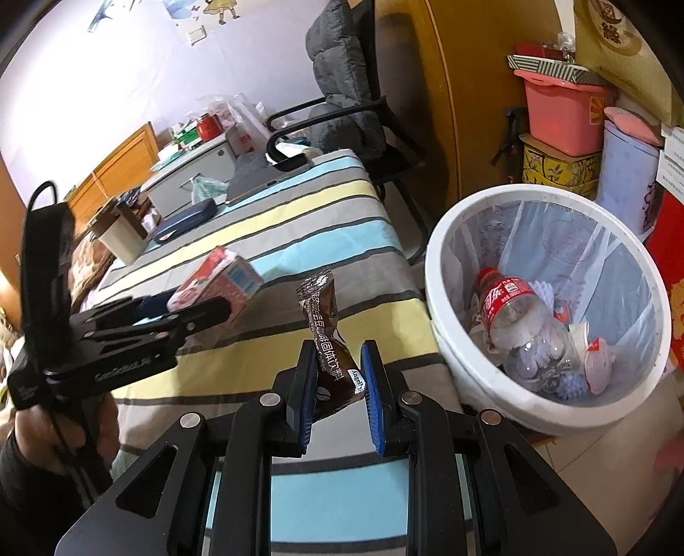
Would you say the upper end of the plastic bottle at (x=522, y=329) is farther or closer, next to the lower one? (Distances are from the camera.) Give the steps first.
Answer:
Ends: upper (x=485, y=266); lower (x=551, y=395)
Axis, lower to upper (right, down, forward): x=-0.01, y=-0.63, z=0.77
Result: Farther.
